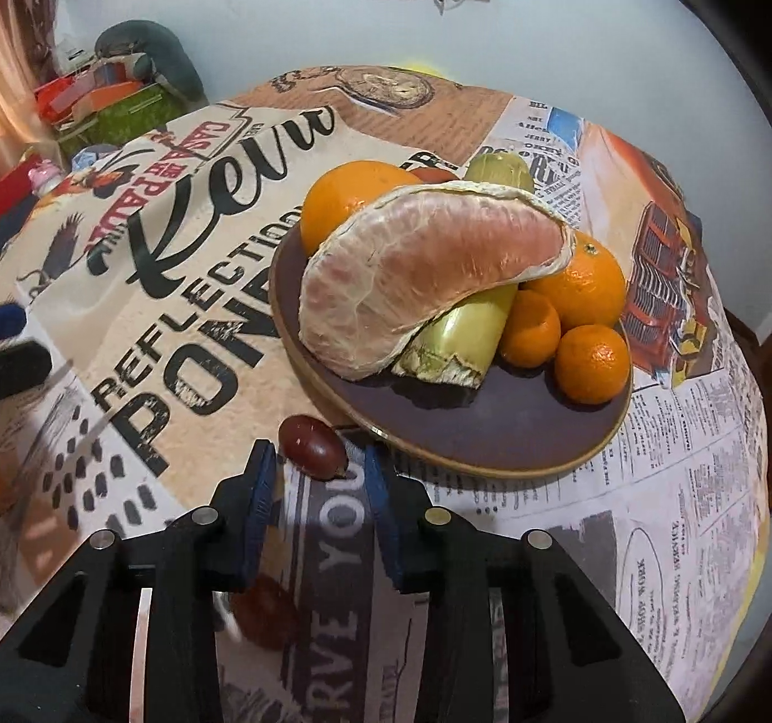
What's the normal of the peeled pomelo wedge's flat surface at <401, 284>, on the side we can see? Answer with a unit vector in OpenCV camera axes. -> [0.02, 0.38, -0.93]
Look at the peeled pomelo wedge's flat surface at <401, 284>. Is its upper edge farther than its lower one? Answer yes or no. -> No.
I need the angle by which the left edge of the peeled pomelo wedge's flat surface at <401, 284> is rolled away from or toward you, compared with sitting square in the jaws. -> Away from me by 9°.
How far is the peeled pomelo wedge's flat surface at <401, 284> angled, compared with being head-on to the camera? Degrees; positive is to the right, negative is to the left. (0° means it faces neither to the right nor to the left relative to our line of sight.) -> 4
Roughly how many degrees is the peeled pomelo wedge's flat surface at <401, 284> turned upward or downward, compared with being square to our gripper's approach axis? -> Downward by 9°.
